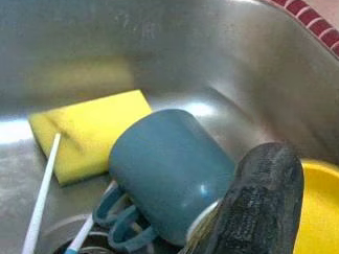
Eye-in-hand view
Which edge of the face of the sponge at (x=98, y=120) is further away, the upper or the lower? Upper
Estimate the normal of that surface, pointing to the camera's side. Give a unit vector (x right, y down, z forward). [0.04, -0.64, -0.76]
